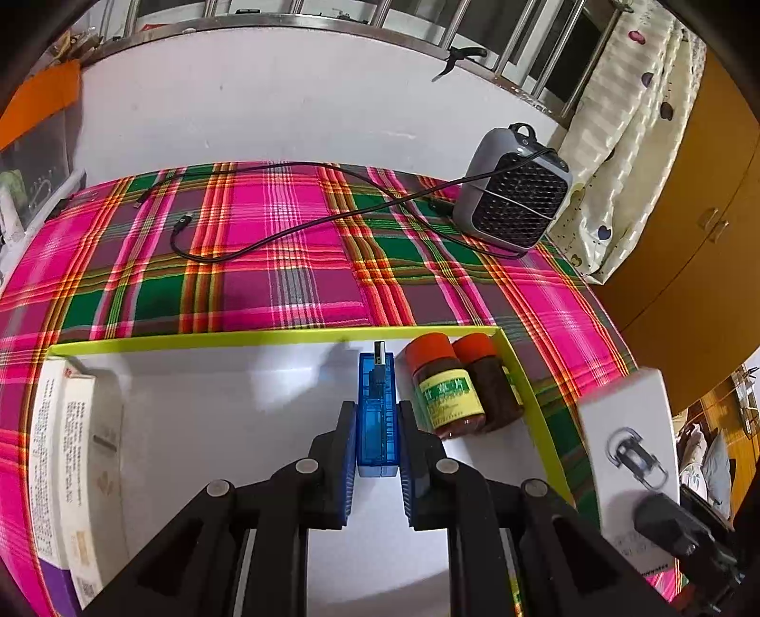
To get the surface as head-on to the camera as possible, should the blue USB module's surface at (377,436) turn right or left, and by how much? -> turn it 5 degrees right
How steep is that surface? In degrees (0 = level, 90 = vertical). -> 21 degrees
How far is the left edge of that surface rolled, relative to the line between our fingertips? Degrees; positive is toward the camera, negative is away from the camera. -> -6
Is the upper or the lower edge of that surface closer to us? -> lower
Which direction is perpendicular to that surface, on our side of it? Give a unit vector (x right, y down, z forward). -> x=-0.07, y=-0.70, z=-0.71
